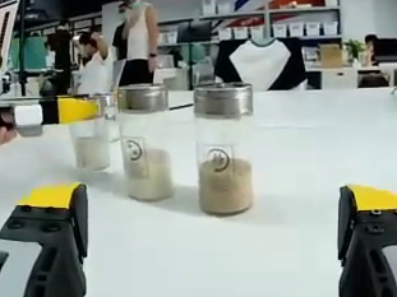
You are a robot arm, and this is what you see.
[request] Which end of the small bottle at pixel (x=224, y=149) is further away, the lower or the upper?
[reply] The lower end
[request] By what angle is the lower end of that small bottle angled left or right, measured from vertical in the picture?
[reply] Right by 2°
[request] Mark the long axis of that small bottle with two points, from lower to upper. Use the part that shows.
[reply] (x=225, y=214) and (x=222, y=84)
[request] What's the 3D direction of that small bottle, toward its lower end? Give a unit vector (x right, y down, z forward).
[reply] x=0.05, y=0.94, z=0.34
